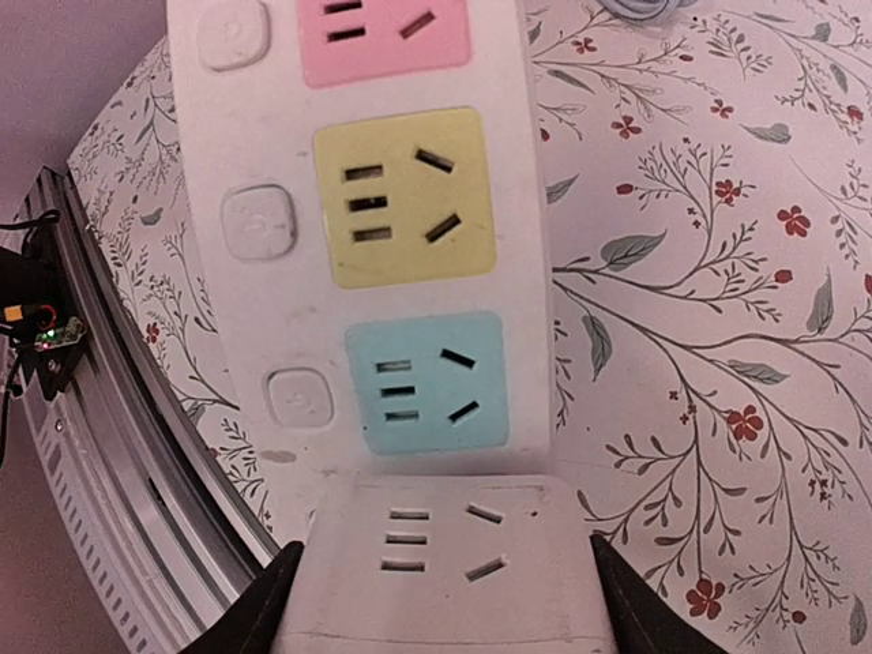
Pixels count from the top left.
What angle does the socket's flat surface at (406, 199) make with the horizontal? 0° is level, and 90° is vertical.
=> 36 degrees
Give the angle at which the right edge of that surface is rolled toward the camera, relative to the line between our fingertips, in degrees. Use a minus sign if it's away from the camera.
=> 2
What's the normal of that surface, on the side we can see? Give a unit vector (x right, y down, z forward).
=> x=-0.04, y=0.33, z=-0.94
